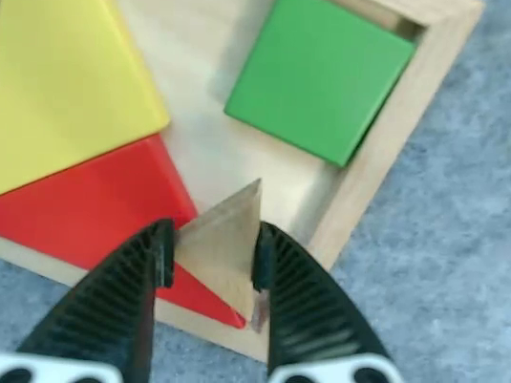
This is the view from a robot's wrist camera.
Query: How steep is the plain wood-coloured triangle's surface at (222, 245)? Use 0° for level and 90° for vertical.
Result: 5 degrees.
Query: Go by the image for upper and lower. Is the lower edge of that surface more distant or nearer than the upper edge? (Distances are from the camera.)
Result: More distant.
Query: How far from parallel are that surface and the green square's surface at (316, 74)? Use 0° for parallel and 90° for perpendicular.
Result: 6 degrees.
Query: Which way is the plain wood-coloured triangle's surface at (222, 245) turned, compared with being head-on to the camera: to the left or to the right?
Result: Left.
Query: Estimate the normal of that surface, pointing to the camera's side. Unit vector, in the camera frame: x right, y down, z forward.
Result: [-0.08, 0.48, -0.87]
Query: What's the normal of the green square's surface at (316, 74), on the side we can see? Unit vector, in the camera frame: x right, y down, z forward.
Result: [-0.04, 0.40, -0.92]
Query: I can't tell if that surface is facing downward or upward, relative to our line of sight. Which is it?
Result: Down.
